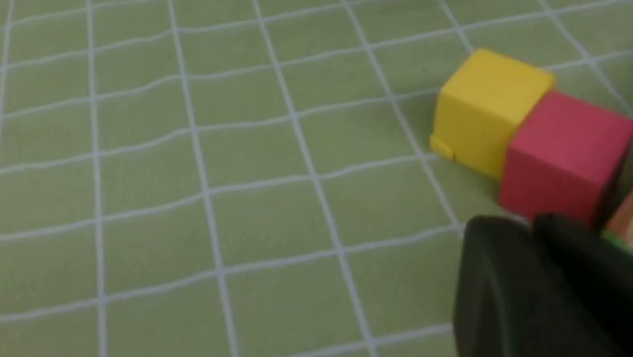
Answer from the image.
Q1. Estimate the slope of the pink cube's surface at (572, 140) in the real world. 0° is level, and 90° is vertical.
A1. 2°

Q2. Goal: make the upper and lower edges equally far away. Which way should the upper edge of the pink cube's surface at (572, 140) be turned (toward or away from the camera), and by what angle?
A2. turn it 43° toward the camera

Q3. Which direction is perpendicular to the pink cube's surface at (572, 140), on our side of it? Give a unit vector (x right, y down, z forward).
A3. x=-0.04, y=-0.64, z=-0.77

